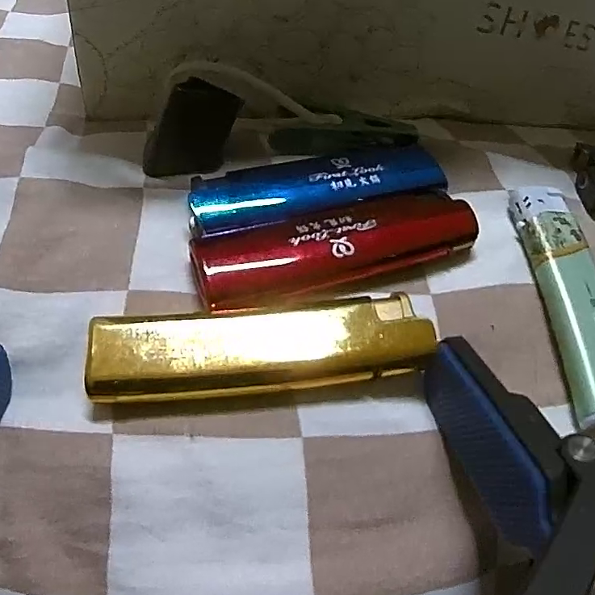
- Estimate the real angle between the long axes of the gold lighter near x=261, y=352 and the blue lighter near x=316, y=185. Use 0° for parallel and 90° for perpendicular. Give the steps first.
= Ends: right x=436, y=328; left x=84, y=362
Axis, left to right (right, down, forward): (0.97, -0.09, 0.22)
Other ends: right x=442, y=160; left x=188, y=210
Other axis, left to right: (0.93, -0.23, 0.30)
Result: 10°.
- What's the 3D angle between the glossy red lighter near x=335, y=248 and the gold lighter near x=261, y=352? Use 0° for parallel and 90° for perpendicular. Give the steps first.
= Ends: left x=195, y=280; right x=474, y=212
Axis, right to left (right, down, forward): (-0.92, 0.23, -0.30)
Other ends: right x=436, y=328; left x=84, y=362
Other axis, left to right: (0.97, -0.09, 0.22)
Result: 10°.
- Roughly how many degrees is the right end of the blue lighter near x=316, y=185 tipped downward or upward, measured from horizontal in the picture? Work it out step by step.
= Ends: right x=442, y=160; left x=188, y=210
Result: Up by 11°.
